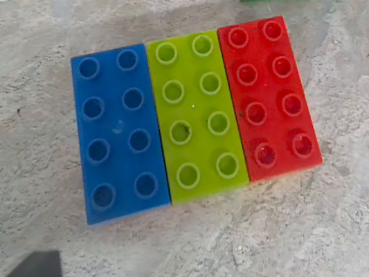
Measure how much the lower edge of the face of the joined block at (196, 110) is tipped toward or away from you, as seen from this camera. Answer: 12° toward
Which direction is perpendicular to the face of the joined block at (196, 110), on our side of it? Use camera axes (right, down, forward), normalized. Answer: [-0.02, -0.15, -0.99]
